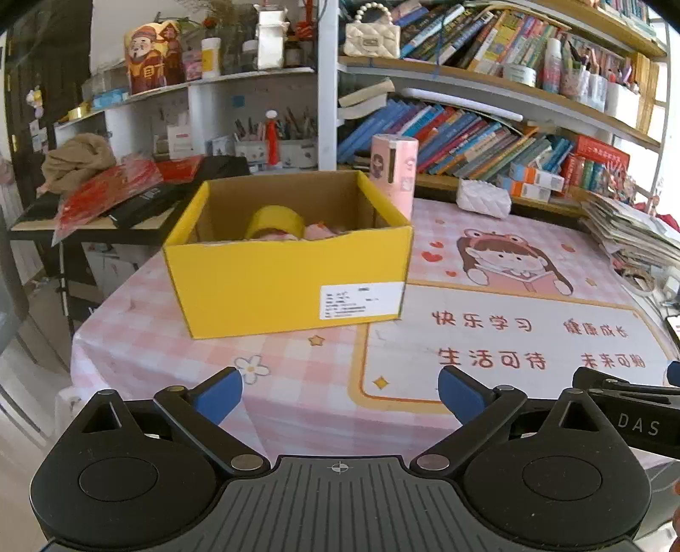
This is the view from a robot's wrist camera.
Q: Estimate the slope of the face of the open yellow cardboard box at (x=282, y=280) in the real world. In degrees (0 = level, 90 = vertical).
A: 90°
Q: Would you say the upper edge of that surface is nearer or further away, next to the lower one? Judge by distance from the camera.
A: nearer
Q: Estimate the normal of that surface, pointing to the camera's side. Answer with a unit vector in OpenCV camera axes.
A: [0.19, 0.55, -0.81]
